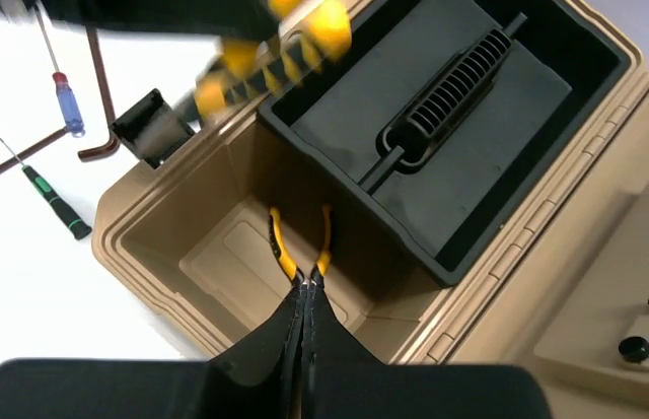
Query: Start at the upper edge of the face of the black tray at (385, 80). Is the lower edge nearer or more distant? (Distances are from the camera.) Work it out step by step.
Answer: Normal (right, down, forward): x=0.13, y=-0.25, z=-0.96
Result: nearer
